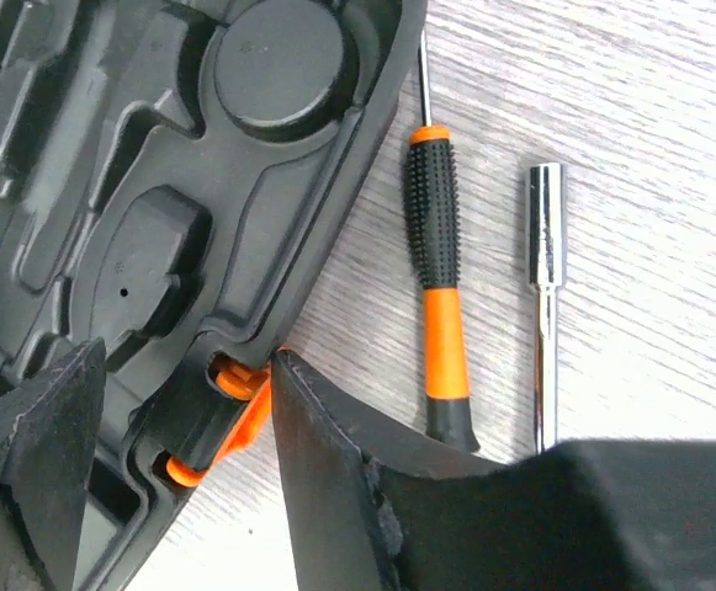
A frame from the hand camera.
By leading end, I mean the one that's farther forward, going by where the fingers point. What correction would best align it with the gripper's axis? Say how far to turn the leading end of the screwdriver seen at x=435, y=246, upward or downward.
Turn it 39 degrees downward.
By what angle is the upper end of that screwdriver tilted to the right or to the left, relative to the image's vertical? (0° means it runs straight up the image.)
4 degrees to the left.
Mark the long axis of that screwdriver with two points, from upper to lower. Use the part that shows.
x=419, y=33 and x=450, y=450
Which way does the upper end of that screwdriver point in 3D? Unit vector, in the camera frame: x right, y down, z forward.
x=-0.07, y=-1.00, z=-0.01
